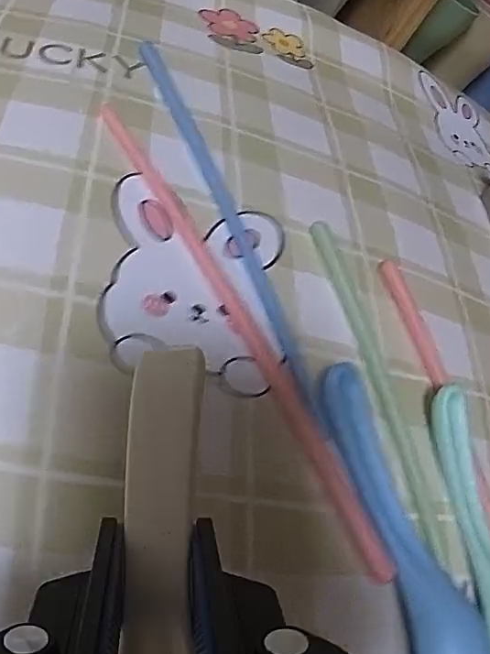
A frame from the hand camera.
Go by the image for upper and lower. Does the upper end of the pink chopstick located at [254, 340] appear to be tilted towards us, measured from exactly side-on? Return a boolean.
false
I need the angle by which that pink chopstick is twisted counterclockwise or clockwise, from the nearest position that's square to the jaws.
31° counterclockwise
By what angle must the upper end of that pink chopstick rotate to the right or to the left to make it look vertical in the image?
turn it 31° to the right
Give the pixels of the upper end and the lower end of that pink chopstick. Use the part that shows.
[104, 106] and [388, 583]
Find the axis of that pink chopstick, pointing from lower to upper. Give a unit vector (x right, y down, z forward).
x=-0.49, y=-0.82, z=0.28
